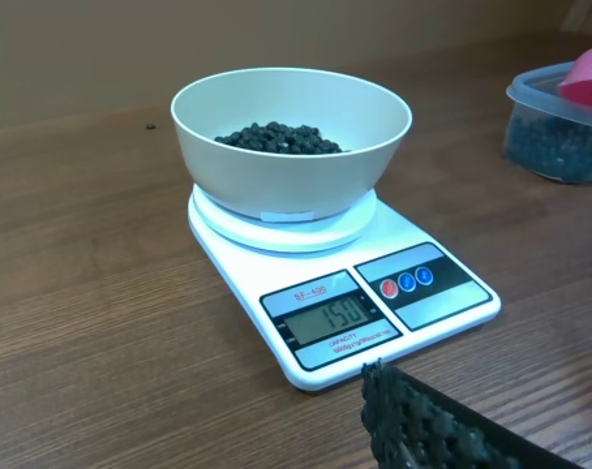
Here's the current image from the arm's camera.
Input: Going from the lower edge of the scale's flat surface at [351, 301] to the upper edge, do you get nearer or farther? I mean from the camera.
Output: farther
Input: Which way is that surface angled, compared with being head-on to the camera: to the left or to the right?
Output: to the right
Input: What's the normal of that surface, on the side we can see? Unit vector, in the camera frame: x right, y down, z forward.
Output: (0.18, -0.71, -0.68)
